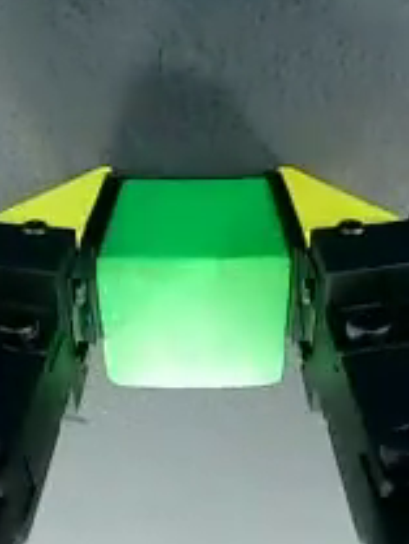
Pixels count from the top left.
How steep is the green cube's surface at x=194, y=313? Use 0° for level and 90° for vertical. 10°.
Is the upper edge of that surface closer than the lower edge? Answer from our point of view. Yep.
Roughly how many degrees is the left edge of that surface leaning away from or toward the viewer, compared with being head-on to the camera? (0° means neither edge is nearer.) Away from the viewer by 3°.
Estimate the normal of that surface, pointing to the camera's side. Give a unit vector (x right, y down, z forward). (-0.03, 0.42, -0.91)
